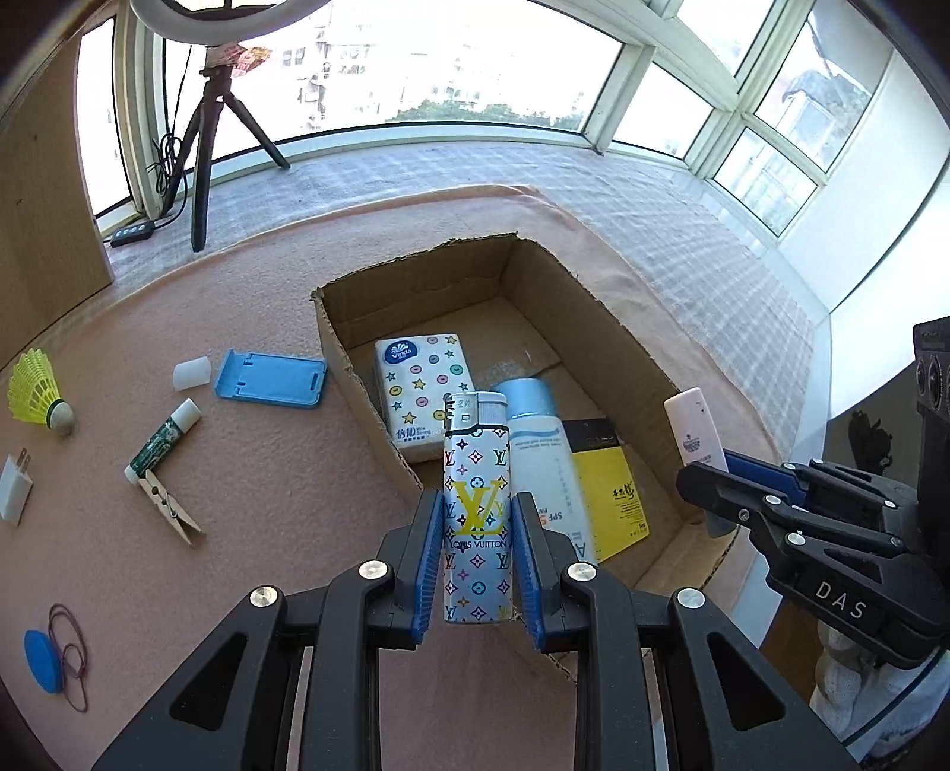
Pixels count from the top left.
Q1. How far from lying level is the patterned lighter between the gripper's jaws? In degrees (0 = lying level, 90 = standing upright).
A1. 8 degrees.

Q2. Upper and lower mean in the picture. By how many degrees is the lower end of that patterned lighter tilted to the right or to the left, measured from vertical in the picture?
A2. 0 degrees.

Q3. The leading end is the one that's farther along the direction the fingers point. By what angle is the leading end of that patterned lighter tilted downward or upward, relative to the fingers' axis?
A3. Up by 52 degrees.

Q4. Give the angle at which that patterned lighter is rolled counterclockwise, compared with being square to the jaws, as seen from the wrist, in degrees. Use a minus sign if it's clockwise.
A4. 0

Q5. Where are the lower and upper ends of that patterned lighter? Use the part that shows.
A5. <478, 623> and <477, 391>

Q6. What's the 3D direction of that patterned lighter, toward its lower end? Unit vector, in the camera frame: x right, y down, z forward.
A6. (0.00, 0.90, -0.43)

